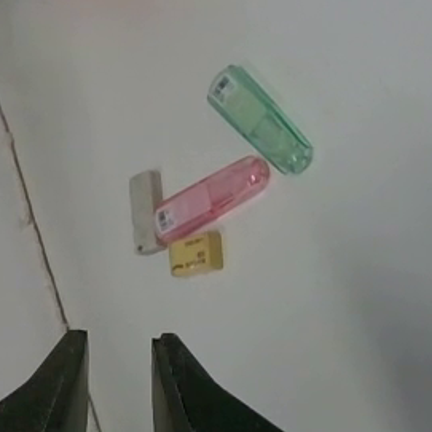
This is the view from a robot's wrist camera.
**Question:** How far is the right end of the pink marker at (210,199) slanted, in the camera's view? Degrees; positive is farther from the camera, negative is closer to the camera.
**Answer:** -27

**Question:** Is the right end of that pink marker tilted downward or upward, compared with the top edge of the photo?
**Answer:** Up.

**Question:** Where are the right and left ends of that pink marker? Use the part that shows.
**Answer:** (268,166) and (154,230)

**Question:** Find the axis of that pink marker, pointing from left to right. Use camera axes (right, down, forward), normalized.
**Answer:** (0.78, -0.42, -0.46)

